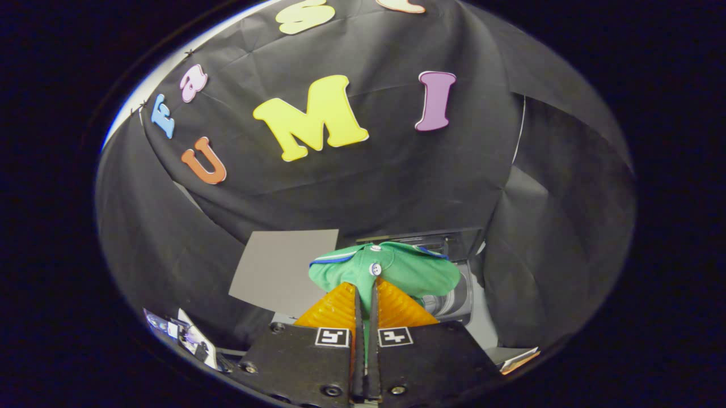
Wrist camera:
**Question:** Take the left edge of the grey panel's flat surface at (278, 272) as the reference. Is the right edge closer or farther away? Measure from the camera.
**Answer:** closer

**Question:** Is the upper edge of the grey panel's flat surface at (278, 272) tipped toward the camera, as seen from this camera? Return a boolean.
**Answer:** false

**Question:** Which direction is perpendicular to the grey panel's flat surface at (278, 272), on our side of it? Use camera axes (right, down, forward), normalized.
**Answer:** [-0.22, -0.66, -0.72]

